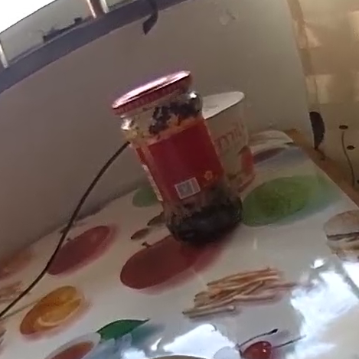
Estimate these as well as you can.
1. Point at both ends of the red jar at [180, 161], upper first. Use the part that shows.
[149, 82] and [213, 240]
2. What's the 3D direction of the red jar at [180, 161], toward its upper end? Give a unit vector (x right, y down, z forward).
(-0.38, -0.88, -0.27)
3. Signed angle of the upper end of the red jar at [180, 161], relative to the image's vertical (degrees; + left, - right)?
22
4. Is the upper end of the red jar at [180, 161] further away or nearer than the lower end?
Nearer.
